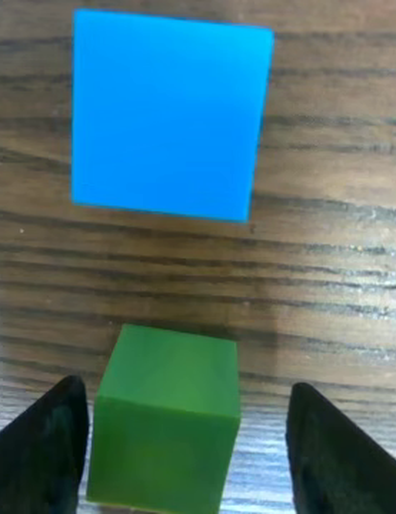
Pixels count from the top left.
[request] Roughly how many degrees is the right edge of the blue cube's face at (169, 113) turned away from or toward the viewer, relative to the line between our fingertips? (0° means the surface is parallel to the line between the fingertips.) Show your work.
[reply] Normal (right, down, forward): [-0.05, 0.30, -0.95]
Line between the fingertips: [1.00, 0.02, 0.02]
Result: 4 degrees toward the viewer
